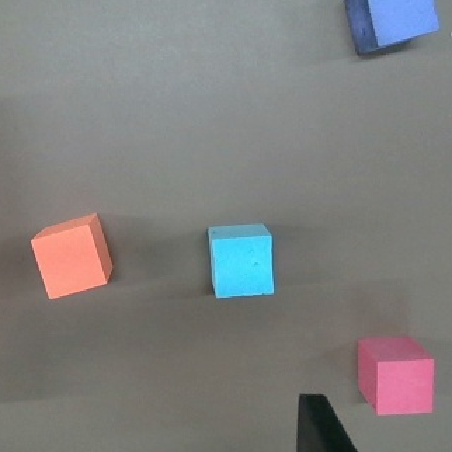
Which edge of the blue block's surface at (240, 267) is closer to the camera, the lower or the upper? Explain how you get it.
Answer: Normal (right, down, forward): [0.02, 0.24, -0.97]
Result: Upper.
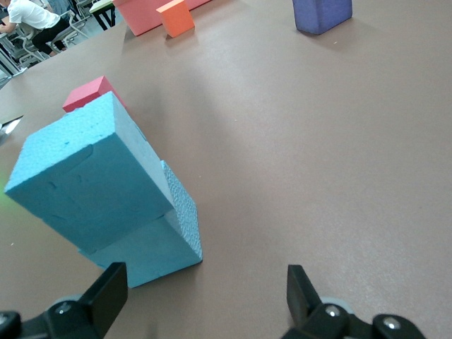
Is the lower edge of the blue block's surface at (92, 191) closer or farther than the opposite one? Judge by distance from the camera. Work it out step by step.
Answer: Normal (right, down, forward): [0.31, 0.59, -0.74]
Result: Farther.
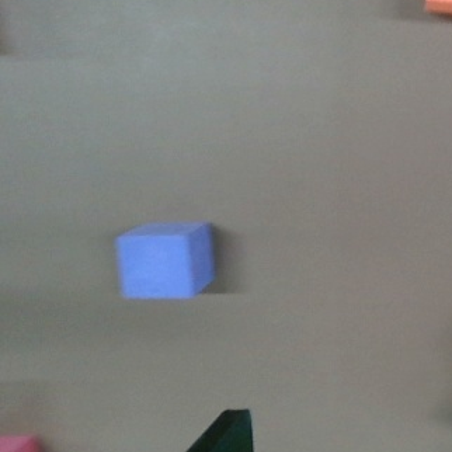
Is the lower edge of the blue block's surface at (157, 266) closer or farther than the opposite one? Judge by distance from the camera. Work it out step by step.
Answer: Normal (right, down, forward): [-0.31, 0.20, -0.93]
Result: Farther.
